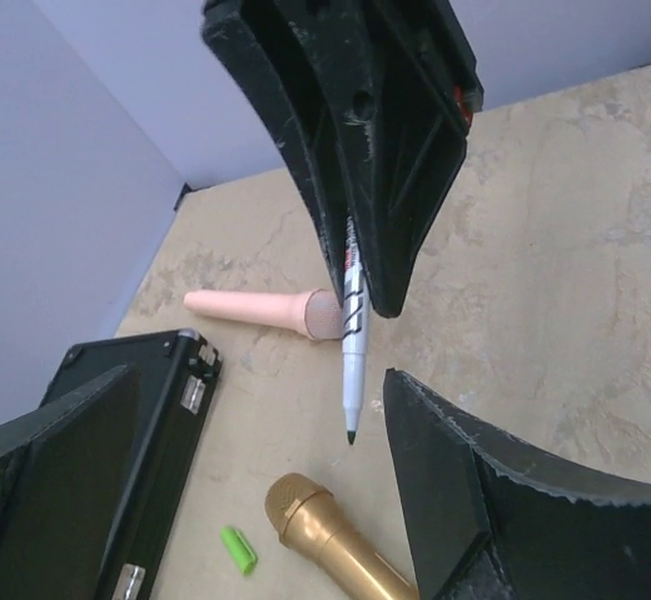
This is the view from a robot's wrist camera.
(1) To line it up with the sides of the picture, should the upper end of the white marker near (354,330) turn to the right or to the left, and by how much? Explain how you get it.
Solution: Ends: upper (354,218); lower (354,444)
Result: 0 degrees
